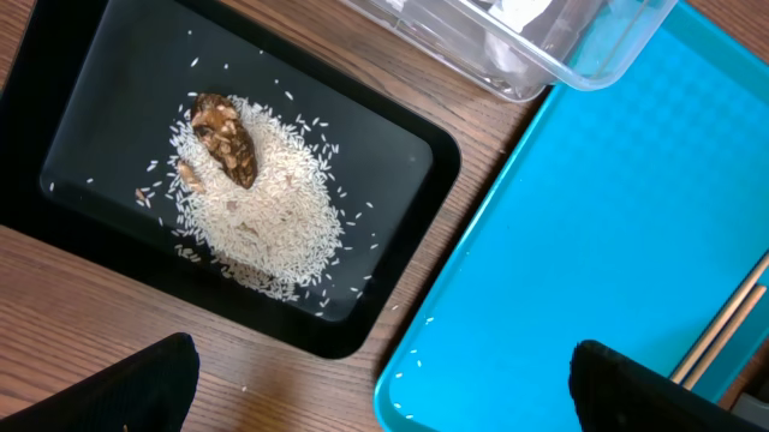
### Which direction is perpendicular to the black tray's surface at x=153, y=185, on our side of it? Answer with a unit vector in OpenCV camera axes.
(0.10, 0.21, -0.97)

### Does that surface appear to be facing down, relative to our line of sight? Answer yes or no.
yes

